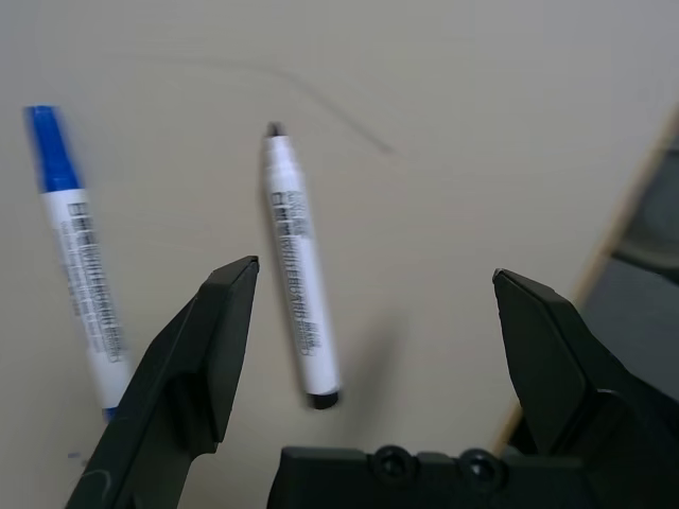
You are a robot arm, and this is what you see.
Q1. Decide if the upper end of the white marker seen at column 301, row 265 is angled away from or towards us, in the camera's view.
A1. towards

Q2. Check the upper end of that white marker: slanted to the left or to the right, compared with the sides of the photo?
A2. left

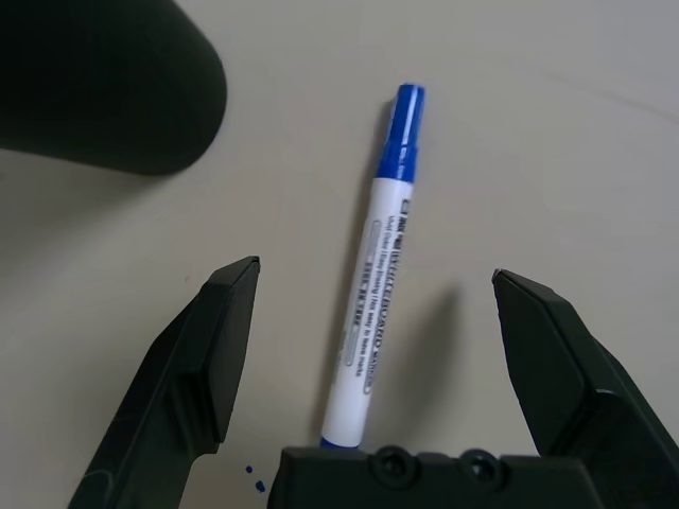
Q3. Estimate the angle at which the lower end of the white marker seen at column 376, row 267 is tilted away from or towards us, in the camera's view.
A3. away by 6°

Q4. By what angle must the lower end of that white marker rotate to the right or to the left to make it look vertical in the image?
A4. turn it right by 11°

